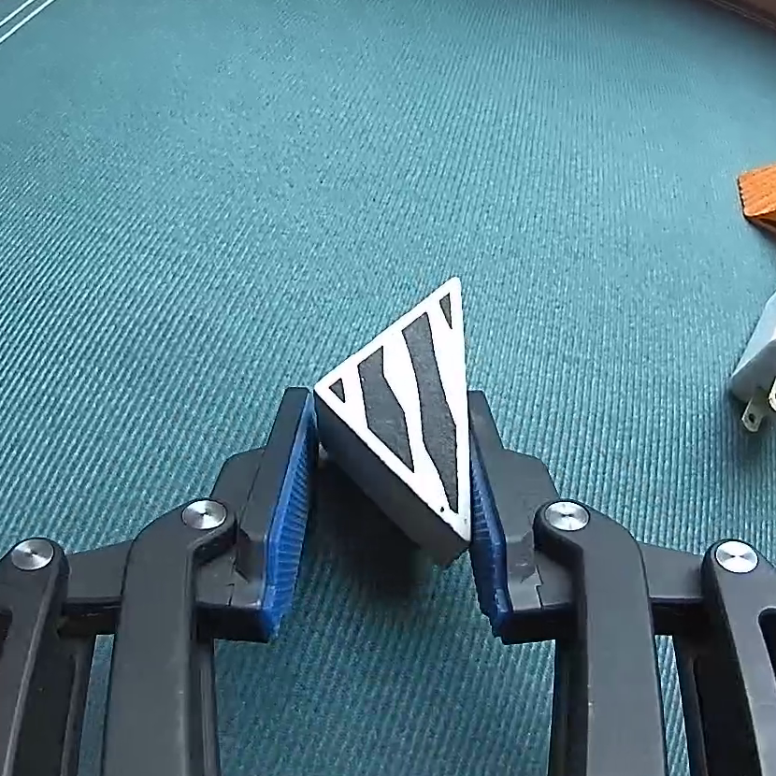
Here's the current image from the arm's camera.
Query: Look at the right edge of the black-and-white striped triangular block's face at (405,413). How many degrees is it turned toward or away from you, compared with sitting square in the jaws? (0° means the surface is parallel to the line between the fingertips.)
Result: away by 3°
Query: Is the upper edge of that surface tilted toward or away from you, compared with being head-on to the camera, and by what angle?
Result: away by 25°
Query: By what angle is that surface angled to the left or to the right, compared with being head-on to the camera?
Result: right by 6°
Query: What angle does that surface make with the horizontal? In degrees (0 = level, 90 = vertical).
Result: 3°
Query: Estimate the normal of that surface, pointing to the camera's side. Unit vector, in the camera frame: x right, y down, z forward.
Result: x=0.07, y=-0.46, z=-0.88
